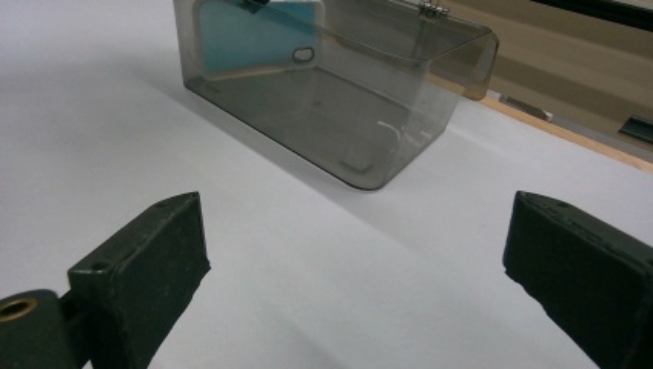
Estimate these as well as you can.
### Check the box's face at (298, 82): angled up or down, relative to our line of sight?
down

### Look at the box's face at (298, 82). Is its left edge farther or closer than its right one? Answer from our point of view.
farther

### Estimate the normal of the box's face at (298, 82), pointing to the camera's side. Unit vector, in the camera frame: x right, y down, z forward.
[-0.59, 0.45, -0.68]

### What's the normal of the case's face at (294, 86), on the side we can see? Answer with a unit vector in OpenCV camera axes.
[-0.59, 0.45, -0.68]

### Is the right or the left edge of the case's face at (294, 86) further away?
left

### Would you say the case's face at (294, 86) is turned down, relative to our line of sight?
yes

